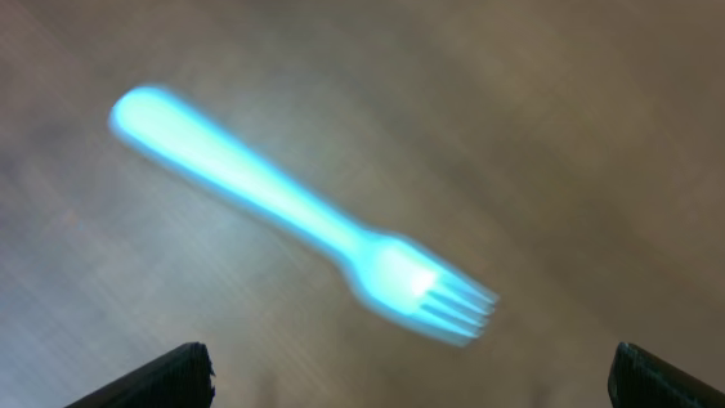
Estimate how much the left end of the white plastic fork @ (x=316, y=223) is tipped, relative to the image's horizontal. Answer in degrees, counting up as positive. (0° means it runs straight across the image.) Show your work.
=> Ends: left (x=121, y=96); right (x=482, y=330)
Result: 33
